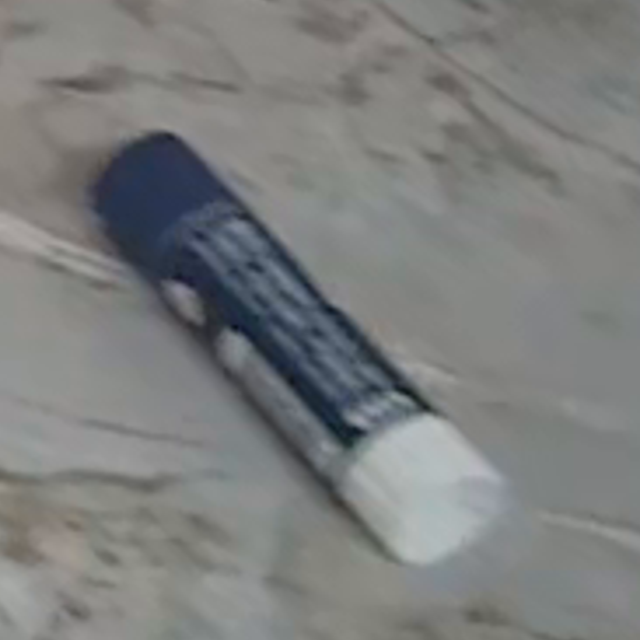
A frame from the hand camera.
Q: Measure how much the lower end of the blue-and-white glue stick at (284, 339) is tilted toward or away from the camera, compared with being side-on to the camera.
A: Toward the camera by 28°.
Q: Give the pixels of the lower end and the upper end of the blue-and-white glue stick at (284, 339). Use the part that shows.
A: (469, 543) and (115, 152)
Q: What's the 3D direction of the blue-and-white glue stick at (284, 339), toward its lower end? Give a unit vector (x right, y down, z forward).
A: x=0.58, y=0.67, z=-0.46
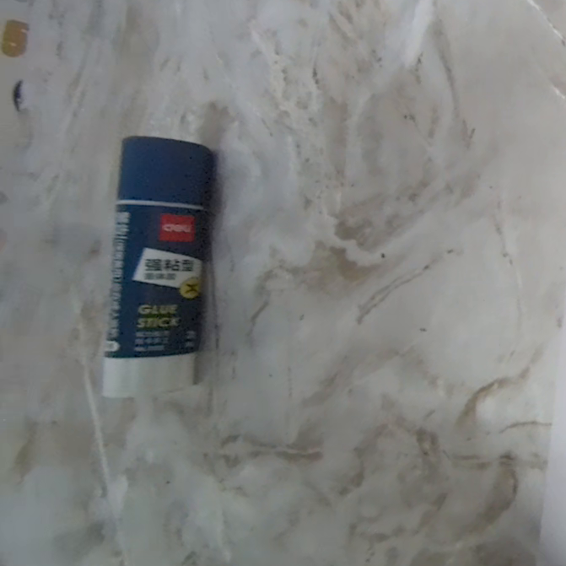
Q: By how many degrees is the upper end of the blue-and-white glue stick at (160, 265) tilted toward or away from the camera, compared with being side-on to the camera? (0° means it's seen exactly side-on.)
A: 0°.
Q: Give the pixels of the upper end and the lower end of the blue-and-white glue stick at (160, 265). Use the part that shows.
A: (163, 138) and (157, 394)
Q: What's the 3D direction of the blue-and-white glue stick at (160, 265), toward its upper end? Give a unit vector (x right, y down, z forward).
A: x=0.00, y=-1.00, z=-0.02
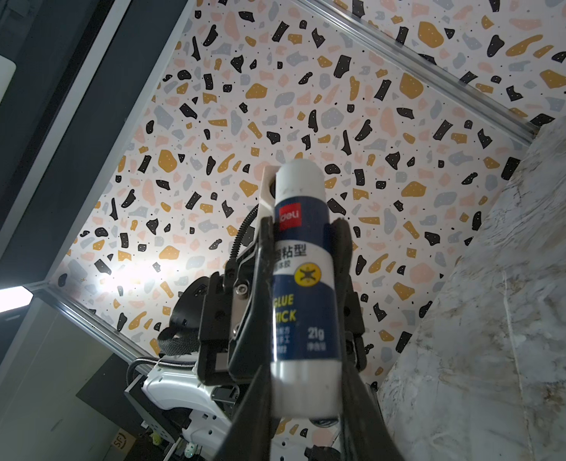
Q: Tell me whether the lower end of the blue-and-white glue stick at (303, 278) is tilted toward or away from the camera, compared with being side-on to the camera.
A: Toward the camera.
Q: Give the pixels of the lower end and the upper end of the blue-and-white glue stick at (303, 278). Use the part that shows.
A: (308, 419) and (299, 159)
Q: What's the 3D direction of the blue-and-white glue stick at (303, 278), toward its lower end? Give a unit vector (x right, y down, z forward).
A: x=0.00, y=0.90, z=-0.45
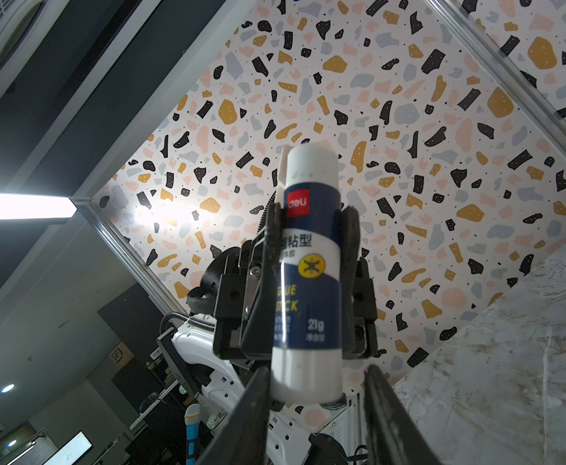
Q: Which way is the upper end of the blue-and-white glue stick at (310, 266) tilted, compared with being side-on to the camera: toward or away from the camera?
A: Away from the camera.
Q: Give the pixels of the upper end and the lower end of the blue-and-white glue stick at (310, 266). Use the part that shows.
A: (312, 143) and (307, 403)
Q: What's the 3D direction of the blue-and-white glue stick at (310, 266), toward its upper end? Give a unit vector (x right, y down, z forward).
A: x=0.05, y=-0.97, z=0.26
